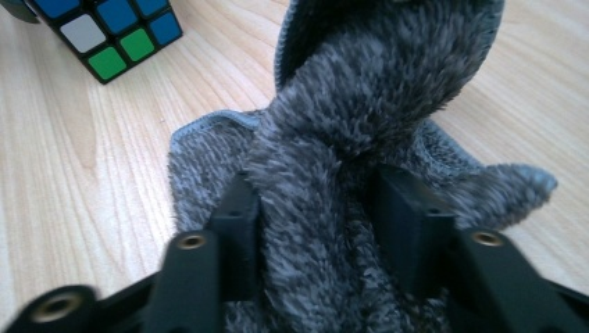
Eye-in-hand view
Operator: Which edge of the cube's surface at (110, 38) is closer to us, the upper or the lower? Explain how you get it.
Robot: Normal (right, down, forward): (0.63, 0.59, -0.50)
Result: Upper
